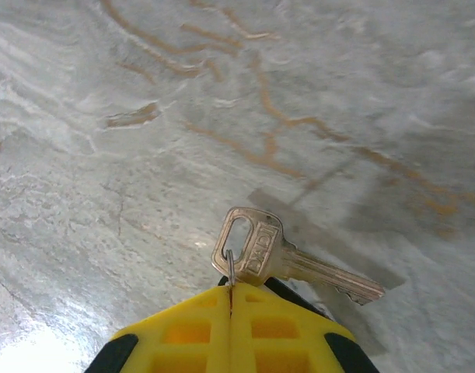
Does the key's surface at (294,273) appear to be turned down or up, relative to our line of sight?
Down
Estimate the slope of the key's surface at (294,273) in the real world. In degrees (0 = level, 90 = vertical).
4 deg
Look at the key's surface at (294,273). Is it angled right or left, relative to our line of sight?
Left
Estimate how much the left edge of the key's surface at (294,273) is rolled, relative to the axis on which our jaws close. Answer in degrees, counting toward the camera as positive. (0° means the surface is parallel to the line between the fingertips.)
-20
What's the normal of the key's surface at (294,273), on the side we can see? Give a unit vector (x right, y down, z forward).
(-0.31, 0.10, -0.94)
